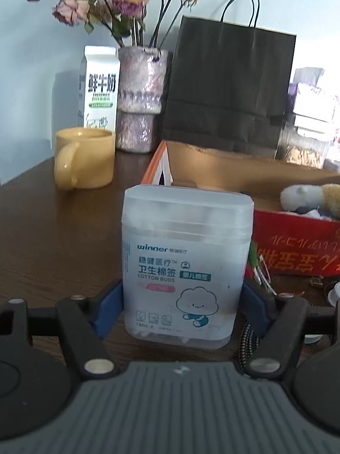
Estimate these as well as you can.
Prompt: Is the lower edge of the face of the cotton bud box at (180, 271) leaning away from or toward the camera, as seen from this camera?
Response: away from the camera

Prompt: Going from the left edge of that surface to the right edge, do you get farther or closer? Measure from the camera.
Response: closer

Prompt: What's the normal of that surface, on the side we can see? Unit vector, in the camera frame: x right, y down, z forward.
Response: [-0.16, 0.26, -0.95]

